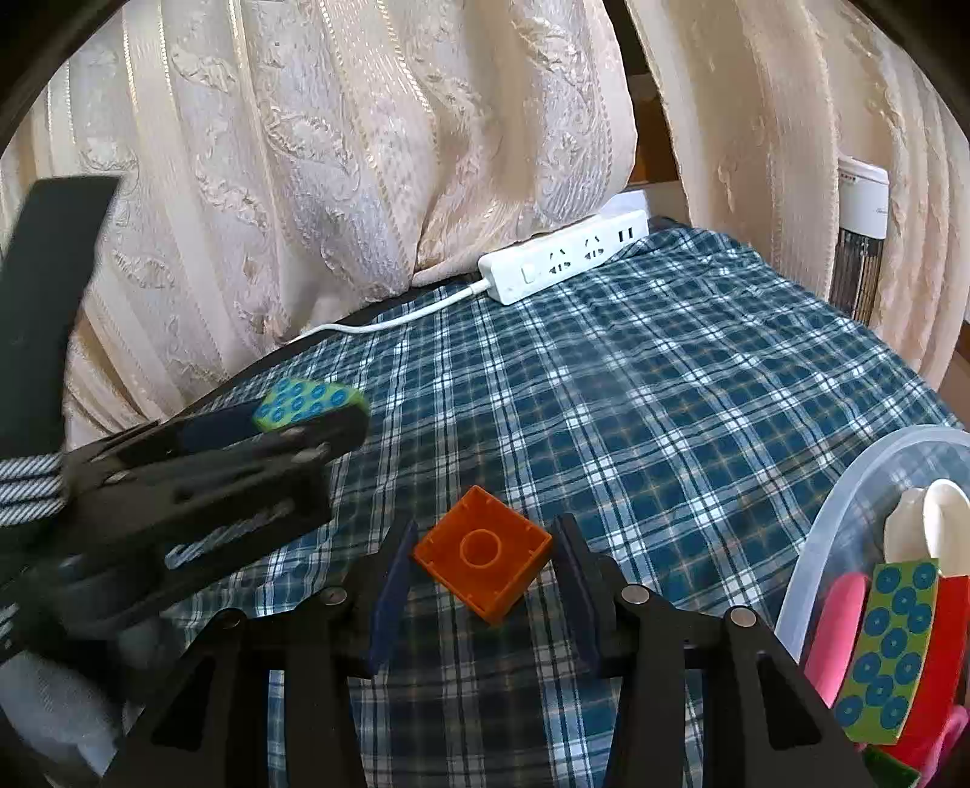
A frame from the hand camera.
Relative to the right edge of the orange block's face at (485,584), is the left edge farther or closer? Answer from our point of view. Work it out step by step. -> Normal (right, down, forward): [-0.16, -0.63, -0.76]
Result: farther
